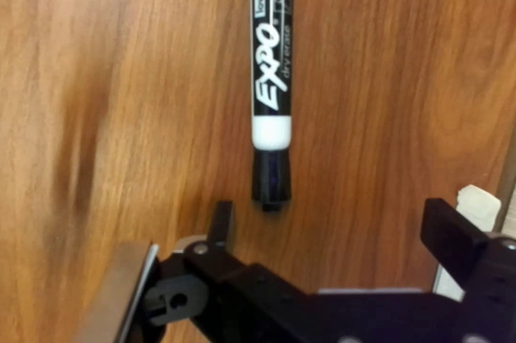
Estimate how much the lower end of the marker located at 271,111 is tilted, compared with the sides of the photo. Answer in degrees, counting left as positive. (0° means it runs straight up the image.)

1

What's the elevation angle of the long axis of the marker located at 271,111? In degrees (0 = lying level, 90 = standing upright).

1 degree

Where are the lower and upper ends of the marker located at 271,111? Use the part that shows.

269,210 and 273,0

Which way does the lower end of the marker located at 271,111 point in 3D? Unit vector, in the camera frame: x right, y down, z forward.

[-0.01, 0.98, 0.18]

